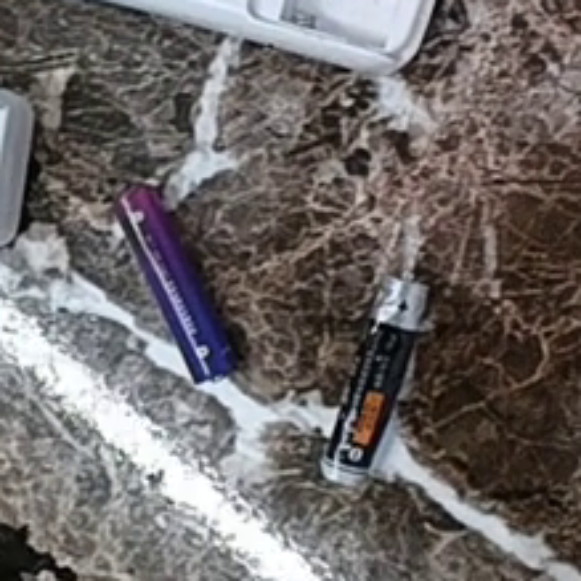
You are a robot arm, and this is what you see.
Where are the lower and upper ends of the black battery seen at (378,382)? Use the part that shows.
(341,485) and (411,278)
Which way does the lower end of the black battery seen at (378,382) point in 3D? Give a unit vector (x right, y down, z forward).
[-0.29, 0.95, 0.09]
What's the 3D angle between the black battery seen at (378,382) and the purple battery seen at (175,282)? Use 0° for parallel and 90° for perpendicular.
44 deg.
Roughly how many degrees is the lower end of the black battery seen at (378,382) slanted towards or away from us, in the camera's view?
Away from us by 9 deg.
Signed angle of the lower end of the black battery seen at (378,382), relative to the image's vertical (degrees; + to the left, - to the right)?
19
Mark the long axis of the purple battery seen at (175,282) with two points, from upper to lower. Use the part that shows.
(129,186) and (220,379)
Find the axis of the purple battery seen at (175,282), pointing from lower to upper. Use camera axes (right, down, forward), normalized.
[-0.45, -0.89, 0.04]
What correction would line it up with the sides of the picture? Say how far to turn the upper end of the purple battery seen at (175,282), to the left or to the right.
Turn it to the right by 25 deg.
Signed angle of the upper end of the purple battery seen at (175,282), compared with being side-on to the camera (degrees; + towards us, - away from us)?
-6
